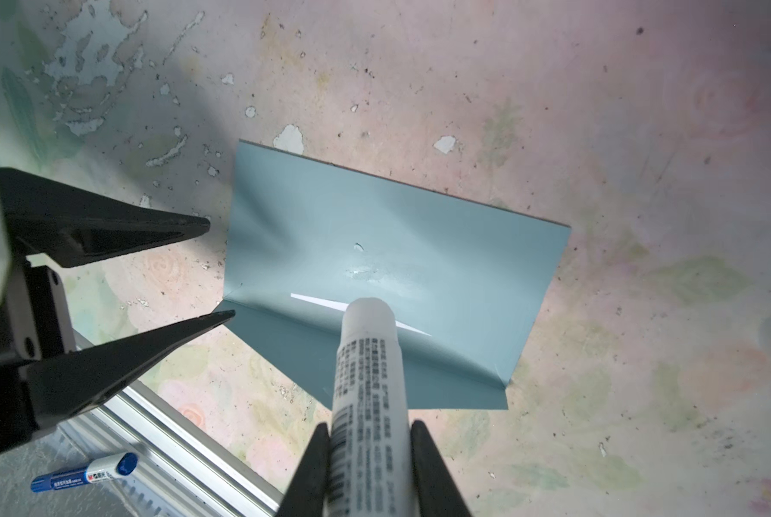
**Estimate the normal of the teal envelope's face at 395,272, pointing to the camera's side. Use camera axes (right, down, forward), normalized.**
x=-0.10, y=0.21, z=-0.97

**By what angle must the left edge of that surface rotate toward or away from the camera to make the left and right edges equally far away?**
Turn it toward the camera by 4 deg

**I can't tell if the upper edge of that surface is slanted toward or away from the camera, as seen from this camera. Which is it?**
Toward

